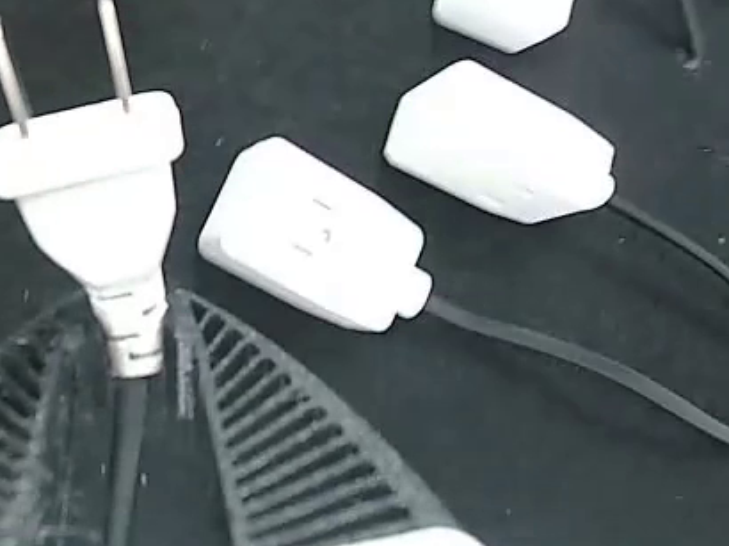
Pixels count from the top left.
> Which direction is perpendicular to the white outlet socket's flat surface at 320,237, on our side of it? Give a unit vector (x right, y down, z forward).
(0.47, 0.01, -0.88)
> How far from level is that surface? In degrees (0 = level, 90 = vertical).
4°
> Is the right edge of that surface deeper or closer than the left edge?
deeper
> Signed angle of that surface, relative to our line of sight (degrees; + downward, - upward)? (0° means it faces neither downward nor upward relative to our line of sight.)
-2
